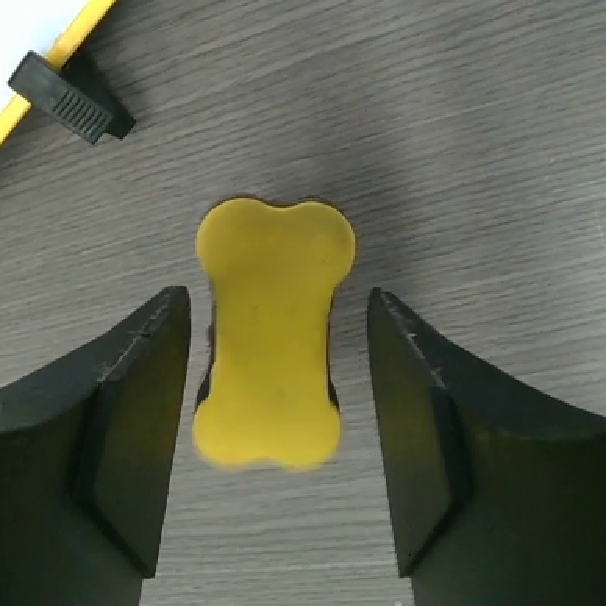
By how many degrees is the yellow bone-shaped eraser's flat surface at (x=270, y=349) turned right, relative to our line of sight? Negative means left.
0
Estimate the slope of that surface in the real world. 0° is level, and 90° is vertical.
18°.
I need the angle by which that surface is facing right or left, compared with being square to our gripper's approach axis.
2° right.
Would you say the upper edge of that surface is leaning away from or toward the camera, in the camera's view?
Toward.
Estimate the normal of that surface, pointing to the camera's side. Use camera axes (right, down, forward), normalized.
x=0.05, y=0.29, z=-0.96
